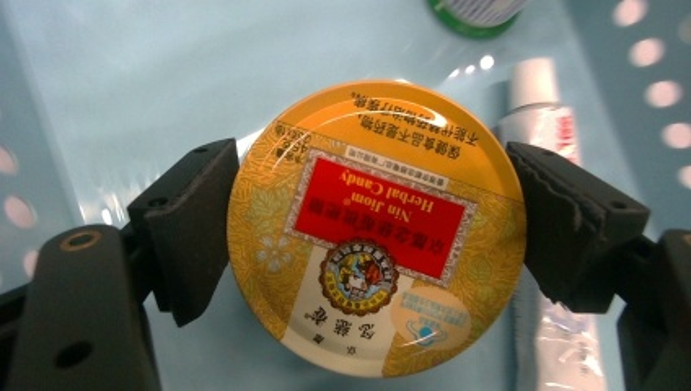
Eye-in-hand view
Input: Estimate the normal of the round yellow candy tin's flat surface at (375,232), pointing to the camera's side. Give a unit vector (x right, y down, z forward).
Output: x=-0.01, y=0.02, z=-1.00
